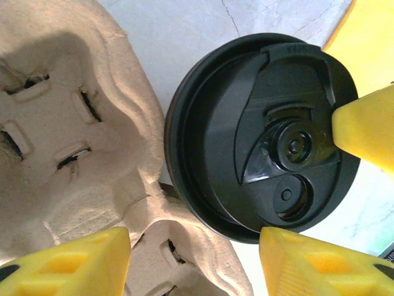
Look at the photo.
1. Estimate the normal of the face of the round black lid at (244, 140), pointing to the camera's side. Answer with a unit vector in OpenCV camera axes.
x=0.31, y=0.15, z=-0.94
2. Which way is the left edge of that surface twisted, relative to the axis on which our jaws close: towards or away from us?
Towards us.
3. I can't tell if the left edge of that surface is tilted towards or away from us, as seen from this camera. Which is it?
Towards us.
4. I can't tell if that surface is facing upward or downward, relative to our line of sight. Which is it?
Downward.
